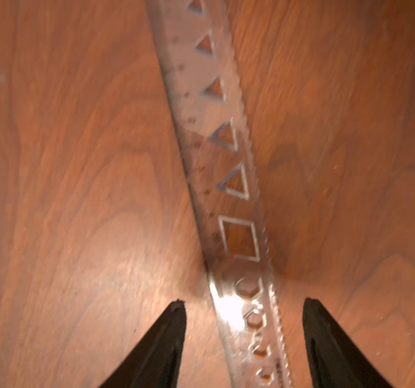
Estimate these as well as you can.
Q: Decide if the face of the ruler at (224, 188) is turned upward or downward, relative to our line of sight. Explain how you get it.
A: Normal (right, down, forward): (-0.11, 0.19, -0.98)
Result: down
